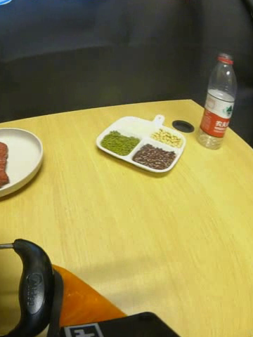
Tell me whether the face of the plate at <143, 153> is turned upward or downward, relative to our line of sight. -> up
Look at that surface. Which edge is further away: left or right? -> right
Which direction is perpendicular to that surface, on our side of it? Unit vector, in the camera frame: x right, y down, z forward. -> x=0.09, y=-0.72, z=-0.69
